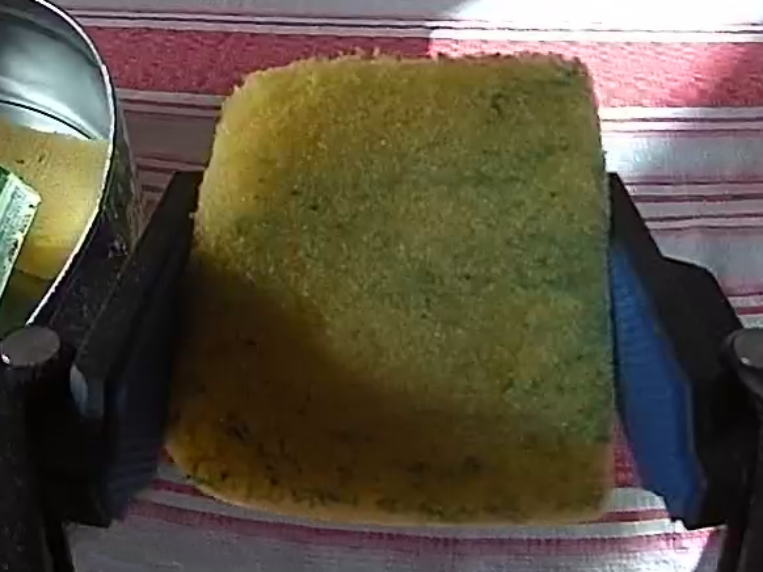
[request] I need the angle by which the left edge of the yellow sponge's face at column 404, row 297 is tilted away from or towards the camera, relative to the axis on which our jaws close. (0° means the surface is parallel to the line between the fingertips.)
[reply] 3° away
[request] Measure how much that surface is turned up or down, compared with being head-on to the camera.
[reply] 17° up
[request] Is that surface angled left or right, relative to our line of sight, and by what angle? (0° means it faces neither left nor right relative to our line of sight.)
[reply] 1° left
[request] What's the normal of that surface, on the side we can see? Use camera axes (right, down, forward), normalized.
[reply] x=-0.04, y=-0.30, z=-0.95
